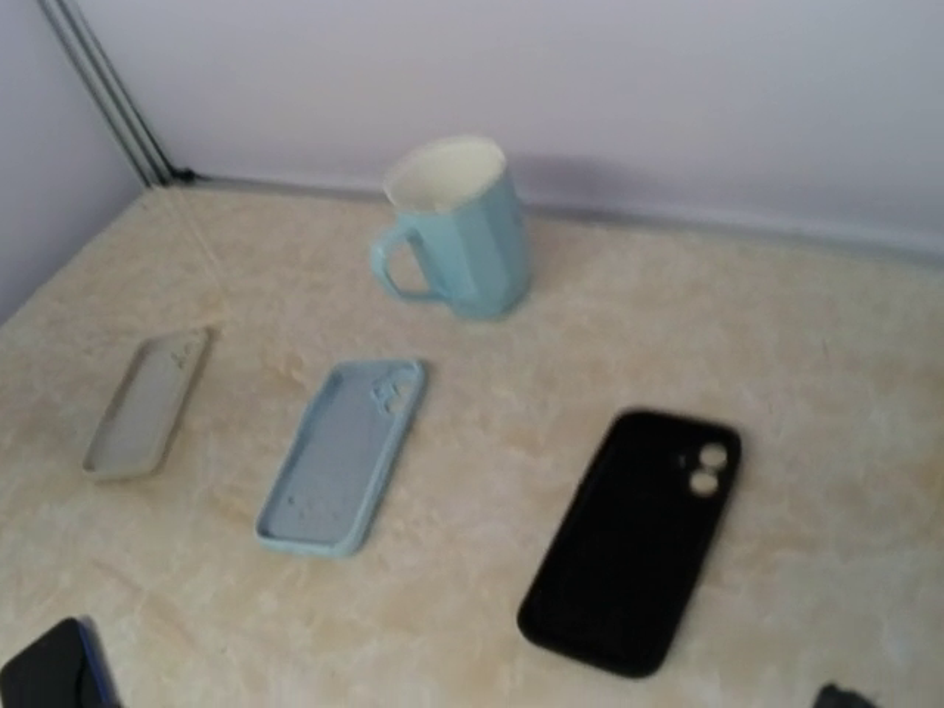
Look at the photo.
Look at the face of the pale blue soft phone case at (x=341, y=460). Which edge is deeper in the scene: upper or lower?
upper

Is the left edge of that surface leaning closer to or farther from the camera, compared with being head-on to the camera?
farther

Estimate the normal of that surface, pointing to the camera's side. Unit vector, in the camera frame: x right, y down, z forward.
(-0.29, -0.69, -0.66)

